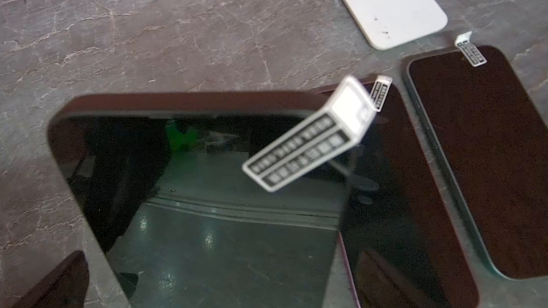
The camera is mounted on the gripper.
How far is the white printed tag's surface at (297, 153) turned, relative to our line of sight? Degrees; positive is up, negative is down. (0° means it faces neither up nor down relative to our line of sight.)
-42

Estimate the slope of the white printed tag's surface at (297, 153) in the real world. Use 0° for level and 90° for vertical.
58°

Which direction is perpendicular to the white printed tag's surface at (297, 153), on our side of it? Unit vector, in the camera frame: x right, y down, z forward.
x=-0.01, y=0.67, z=-0.74

